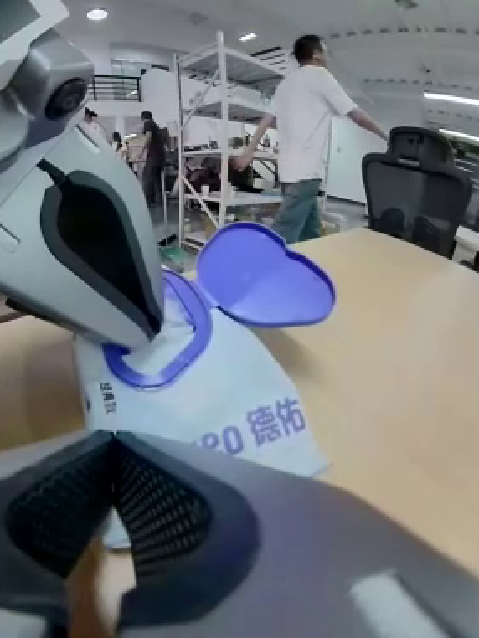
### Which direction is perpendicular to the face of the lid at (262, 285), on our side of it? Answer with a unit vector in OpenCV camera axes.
[0.21, -0.67, -0.72]

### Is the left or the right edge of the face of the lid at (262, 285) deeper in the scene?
right

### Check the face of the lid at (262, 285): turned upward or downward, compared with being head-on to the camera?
up

